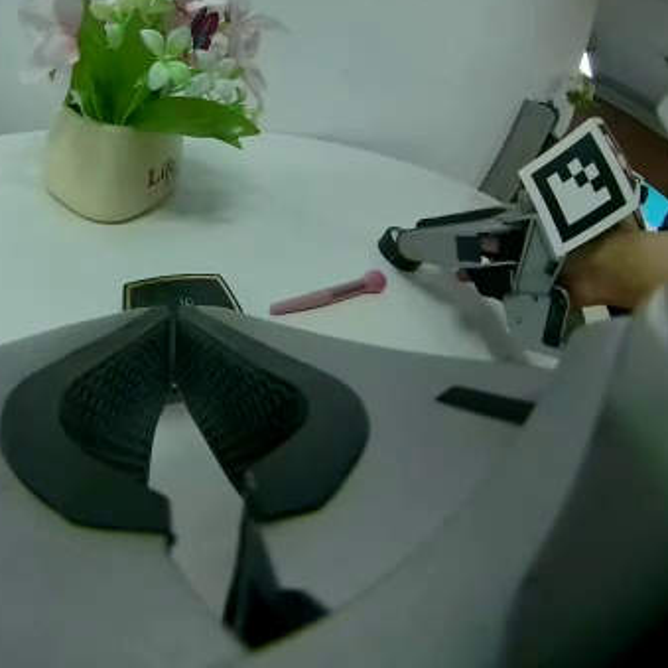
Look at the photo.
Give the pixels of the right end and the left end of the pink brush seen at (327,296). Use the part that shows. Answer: (385,278) and (270,311)
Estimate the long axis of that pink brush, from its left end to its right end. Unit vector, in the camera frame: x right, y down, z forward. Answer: x=0.68, y=-0.25, z=0.69
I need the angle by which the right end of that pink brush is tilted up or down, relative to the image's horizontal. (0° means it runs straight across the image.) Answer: up by 16 degrees
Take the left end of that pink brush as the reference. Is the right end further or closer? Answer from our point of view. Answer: further
